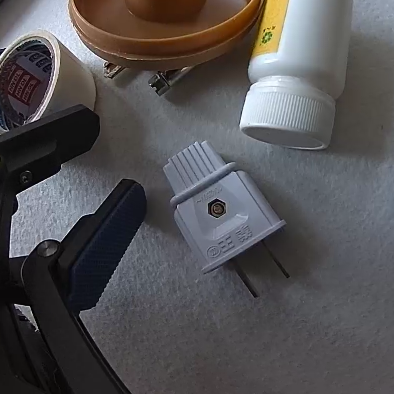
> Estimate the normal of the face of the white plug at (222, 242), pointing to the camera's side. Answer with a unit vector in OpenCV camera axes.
(-0.27, -0.18, -0.94)
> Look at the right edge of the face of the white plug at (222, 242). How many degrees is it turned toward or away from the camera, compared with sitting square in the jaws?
toward the camera by 3°
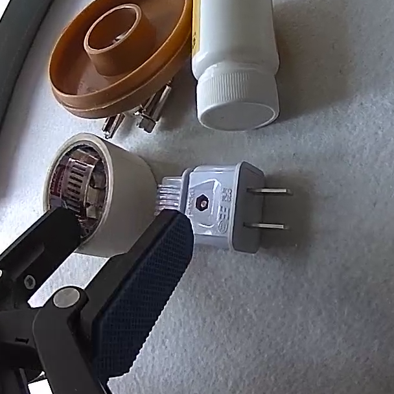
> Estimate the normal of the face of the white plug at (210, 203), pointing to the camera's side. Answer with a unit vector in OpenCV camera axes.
(-0.65, -0.22, -0.73)
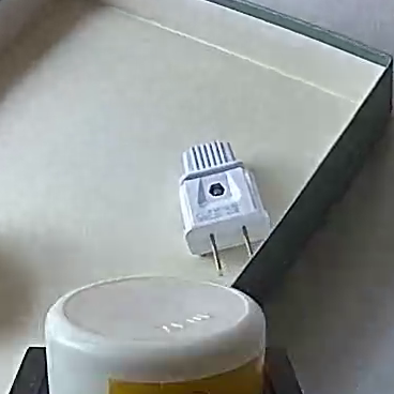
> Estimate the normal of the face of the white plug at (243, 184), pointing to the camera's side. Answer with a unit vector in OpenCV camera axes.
(-0.17, -0.59, -0.79)
